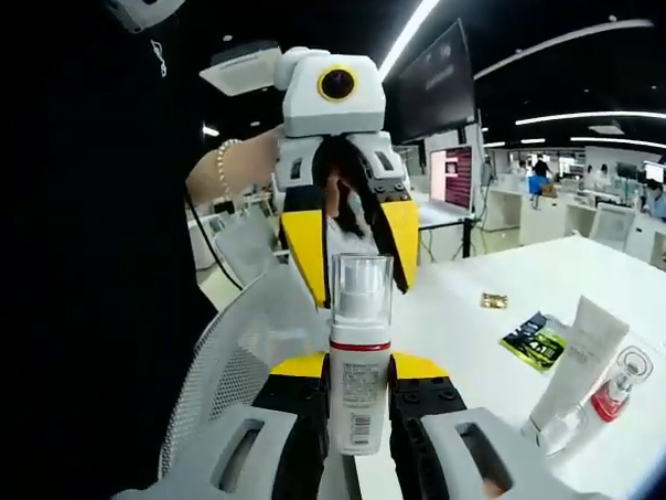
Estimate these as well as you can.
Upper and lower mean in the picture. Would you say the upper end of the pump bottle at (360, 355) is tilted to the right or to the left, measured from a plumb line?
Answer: Right.
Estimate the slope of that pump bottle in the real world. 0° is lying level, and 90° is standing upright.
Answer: 68°.
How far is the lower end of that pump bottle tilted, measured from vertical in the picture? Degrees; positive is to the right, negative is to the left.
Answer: -3
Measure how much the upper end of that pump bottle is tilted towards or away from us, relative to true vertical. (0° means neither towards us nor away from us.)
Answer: Away by 19°.
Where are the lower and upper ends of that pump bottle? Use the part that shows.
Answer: (354, 454) and (365, 253)
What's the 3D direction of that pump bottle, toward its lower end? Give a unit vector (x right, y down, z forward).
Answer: x=-0.06, y=1.00, z=-0.04
